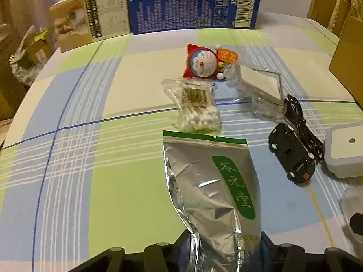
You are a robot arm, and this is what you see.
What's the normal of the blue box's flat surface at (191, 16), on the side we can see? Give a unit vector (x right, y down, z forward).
[0.07, 0.73, -0.68]
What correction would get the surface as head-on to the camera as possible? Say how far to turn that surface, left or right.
Turn it 4° left.
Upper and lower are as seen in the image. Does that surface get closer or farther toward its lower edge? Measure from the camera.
Farther.
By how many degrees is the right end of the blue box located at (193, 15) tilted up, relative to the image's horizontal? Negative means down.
2
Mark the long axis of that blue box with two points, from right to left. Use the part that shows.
(258, 18) and (128, 22)
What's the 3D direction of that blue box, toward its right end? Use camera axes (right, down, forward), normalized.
[1.00, -0.09, 0.00]
